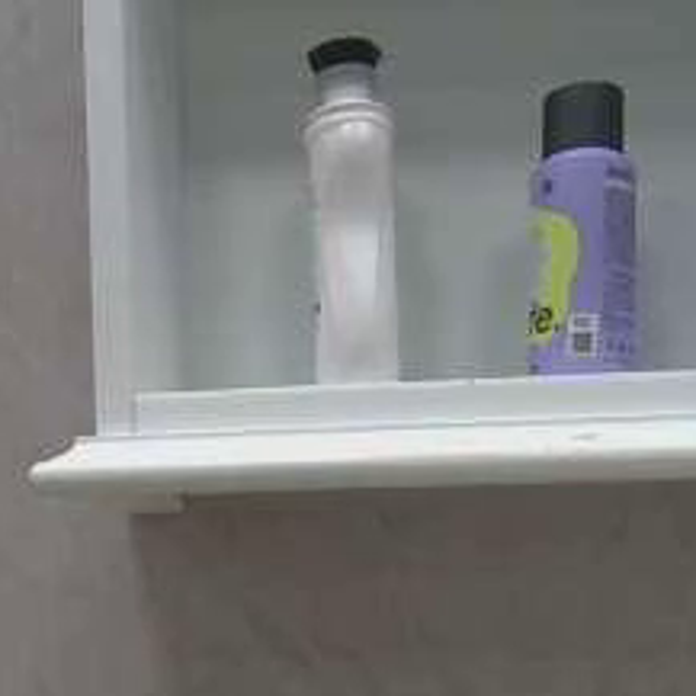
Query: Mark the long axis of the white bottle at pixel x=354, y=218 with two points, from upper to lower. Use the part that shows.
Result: x=348, y=39 and x=360, y=381
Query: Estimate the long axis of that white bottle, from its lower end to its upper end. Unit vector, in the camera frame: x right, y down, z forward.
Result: (-0.04, -0.97, 0.25)
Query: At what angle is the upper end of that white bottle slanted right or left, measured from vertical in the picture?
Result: Left by 2 degrees.
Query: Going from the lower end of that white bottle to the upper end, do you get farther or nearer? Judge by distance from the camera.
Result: Farther.
